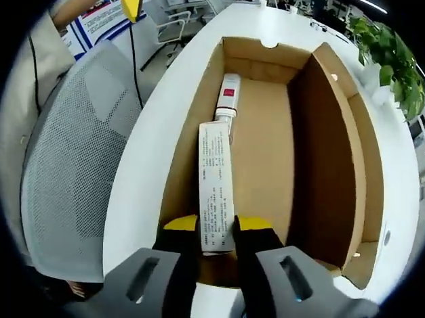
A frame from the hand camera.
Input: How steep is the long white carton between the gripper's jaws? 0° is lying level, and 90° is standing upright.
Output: 2°
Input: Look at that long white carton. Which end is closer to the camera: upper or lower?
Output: lower
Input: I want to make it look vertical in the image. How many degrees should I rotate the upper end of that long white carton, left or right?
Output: turn it right by 1°
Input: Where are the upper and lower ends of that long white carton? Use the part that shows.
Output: (214, 122) and (216, 251)
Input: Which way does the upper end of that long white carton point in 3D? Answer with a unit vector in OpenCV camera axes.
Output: x=-0.01, y=-0.95, z=0.32
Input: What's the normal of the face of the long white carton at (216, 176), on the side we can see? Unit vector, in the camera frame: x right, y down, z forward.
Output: x=-0.07, y=-0.31, z=-0.95
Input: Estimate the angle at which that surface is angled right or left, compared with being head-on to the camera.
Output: left by 2°
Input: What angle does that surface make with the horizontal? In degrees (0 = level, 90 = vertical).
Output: 3°
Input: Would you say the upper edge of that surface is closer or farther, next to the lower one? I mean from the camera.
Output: farther
